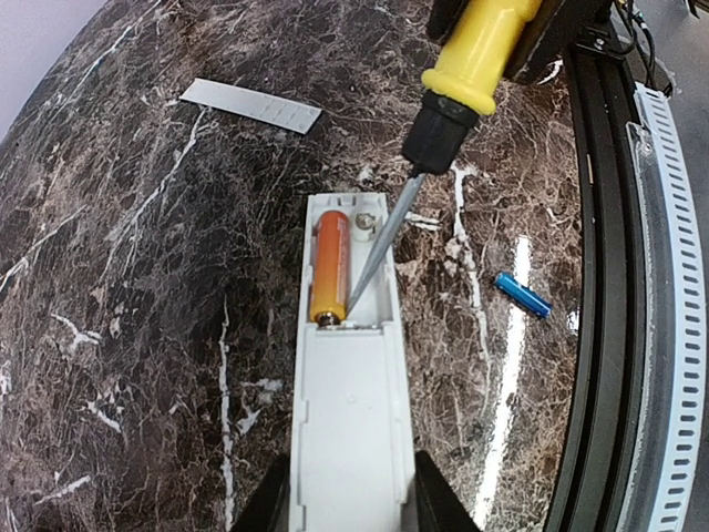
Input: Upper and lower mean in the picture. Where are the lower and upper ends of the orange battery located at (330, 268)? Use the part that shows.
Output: (329, 325) and (332, 210)
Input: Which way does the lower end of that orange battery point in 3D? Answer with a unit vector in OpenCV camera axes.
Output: [0.02, 0.75, -0.66]
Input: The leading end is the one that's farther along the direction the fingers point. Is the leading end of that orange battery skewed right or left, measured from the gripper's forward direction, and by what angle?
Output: 0°
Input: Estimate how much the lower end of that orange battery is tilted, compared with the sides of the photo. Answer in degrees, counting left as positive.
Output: 2
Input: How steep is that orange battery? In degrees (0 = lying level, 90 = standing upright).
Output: 21°
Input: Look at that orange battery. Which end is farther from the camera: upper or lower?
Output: Upper
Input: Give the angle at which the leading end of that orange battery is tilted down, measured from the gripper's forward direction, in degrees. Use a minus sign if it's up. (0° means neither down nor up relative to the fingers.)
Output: -25
